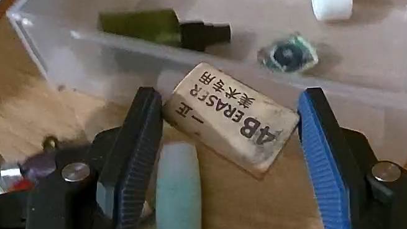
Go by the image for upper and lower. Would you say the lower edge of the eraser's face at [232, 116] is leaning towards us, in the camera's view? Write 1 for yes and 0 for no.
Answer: 1
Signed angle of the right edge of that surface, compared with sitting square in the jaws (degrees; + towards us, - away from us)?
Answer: 2
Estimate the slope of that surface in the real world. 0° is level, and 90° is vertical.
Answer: 11 degrees
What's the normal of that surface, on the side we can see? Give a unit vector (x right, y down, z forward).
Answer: (-0.08, -0.42, -0.90)
